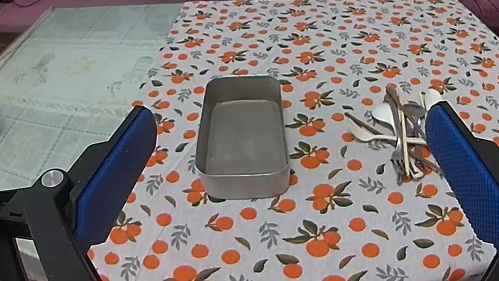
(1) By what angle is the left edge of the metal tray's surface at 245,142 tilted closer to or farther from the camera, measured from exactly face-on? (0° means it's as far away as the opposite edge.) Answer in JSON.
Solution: {"direction": "farther", "degrees": 6}
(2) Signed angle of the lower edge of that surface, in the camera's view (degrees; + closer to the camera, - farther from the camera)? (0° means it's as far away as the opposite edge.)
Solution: 42
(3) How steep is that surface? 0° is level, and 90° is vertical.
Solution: 1 deg.
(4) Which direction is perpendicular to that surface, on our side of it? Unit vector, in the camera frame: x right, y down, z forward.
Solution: x=-0.07, y=-0.67, z=-0.74
